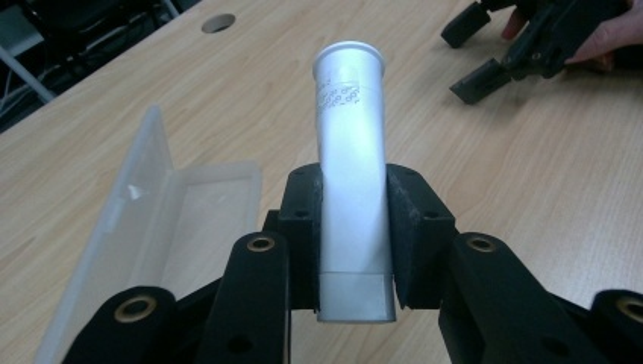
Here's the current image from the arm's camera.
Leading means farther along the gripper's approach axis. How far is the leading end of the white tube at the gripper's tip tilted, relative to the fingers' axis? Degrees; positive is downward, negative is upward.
-51
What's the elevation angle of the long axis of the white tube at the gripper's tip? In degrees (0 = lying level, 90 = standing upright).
14 degrees.
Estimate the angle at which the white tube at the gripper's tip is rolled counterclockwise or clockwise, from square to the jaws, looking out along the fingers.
0 degrees.
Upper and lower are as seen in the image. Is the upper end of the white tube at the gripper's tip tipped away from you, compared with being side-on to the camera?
Yes.
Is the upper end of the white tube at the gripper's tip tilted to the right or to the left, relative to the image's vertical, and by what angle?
2 degrees left.
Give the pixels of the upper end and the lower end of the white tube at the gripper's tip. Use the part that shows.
(348, 41) and (360, 320)
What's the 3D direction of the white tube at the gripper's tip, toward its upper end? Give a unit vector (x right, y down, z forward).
(0.00, -0.93, 0.36)
